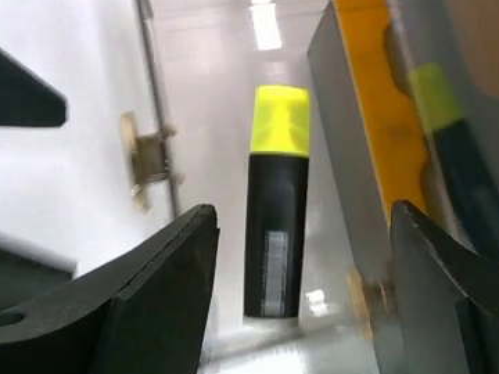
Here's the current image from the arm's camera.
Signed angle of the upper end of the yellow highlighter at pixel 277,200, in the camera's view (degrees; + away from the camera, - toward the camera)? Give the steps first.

Ends: upper 282,87; lower 272,318
Axis, lower to upper (right, down, forward): (0.05, -0.99, 0.12)
Result: 6

